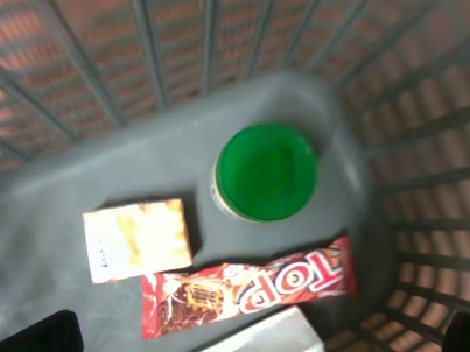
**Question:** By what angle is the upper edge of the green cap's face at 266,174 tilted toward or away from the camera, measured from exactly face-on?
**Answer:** away from the camera by 4°

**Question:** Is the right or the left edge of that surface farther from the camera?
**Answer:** the right edge

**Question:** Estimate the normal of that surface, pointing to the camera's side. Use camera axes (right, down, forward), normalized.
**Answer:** x=0.14, y=-0.06, z=-0.99

